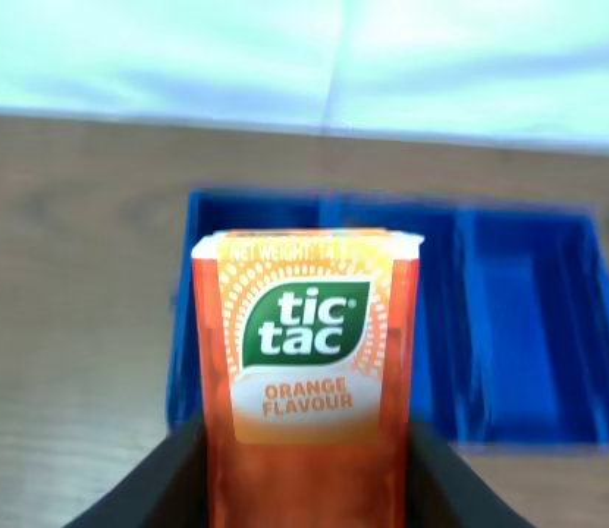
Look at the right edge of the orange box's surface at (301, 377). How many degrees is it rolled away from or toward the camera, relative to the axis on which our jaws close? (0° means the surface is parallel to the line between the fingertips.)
4 degrees away
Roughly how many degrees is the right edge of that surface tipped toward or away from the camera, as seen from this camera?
1 degree away
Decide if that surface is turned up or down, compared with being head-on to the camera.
down
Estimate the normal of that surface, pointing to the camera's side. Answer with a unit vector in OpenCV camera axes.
(0.02, 0.08, -1.00)
